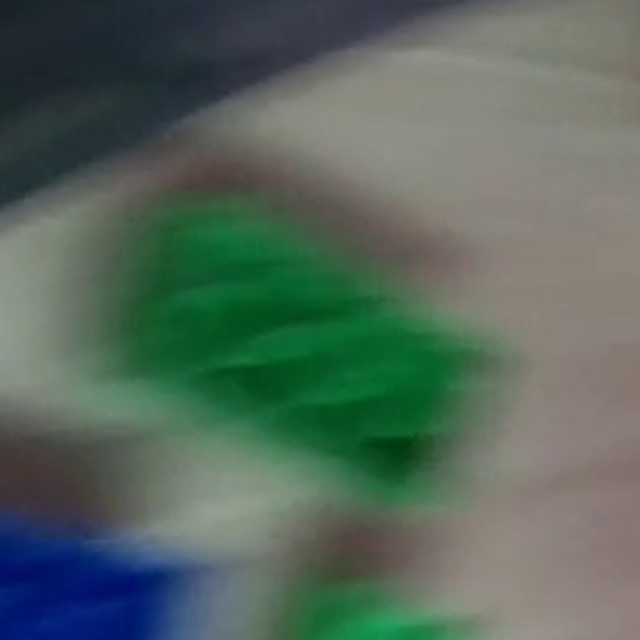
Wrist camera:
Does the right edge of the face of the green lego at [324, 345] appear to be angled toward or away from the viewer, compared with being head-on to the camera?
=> Away.
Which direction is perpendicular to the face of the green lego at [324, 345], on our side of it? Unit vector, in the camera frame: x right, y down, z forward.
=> [0.49, 0.07, -0.87]
